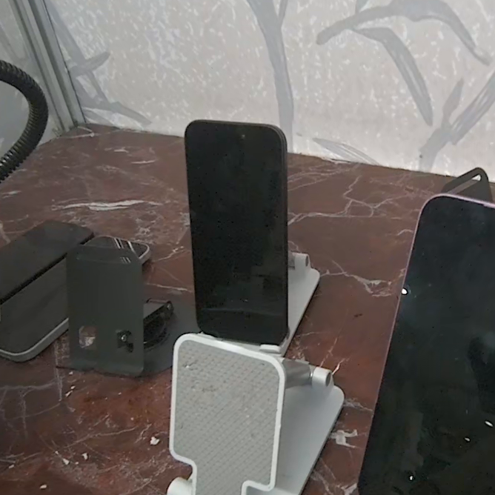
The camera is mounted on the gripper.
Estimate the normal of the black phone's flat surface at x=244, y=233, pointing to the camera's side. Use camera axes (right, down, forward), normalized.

(-0.42, 0.26, -0.87)

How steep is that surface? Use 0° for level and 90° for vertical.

72 deg

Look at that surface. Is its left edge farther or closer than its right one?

Farther

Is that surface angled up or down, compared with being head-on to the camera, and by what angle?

15 deg down

